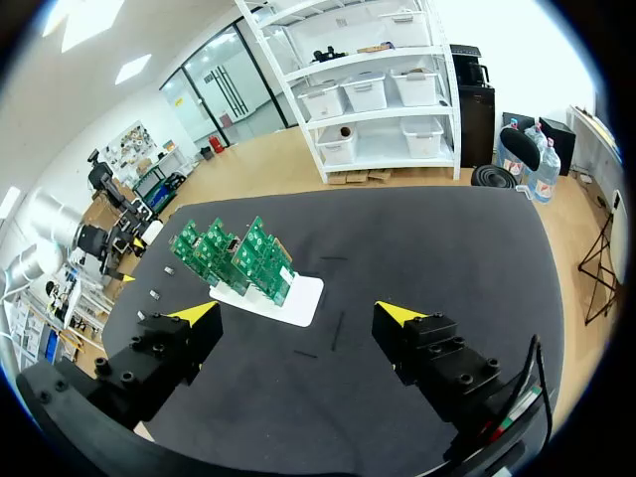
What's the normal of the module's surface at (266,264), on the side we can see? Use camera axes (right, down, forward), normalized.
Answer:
x=0.90, y=0.06, z=-0.43
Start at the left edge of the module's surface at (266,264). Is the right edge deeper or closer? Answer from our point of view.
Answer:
Deeper
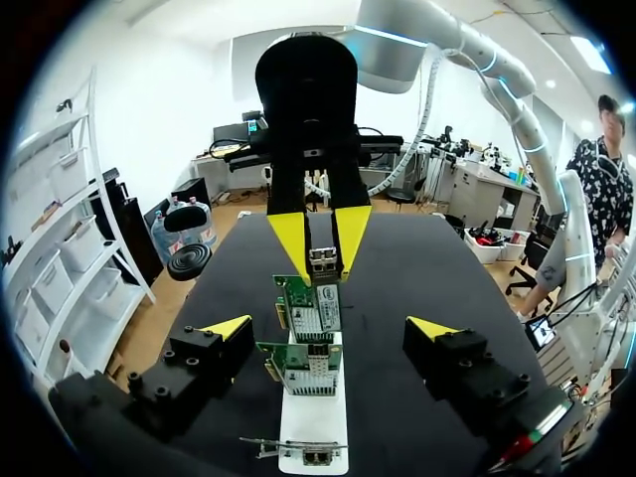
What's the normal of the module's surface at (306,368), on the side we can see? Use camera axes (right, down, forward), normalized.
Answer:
x=-0.02, y=0.49, z=-0.87
